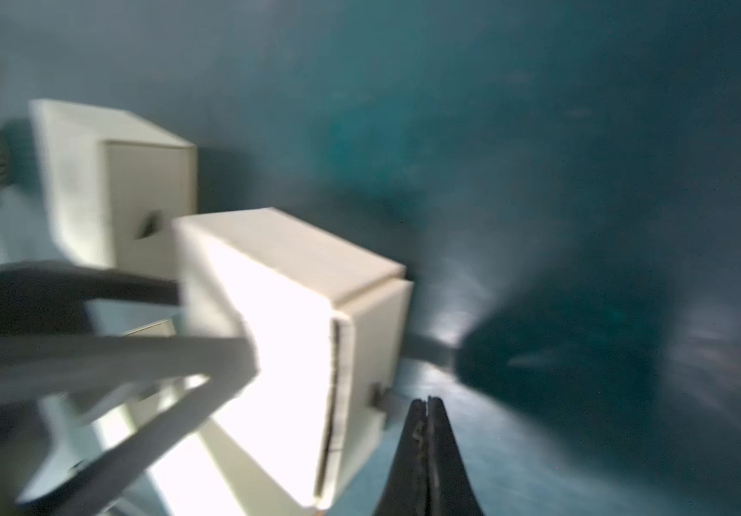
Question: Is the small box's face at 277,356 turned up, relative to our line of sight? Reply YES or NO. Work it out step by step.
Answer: Normal (right, down, forward): [-0.60, 0.18, -0.78]
Result: NO

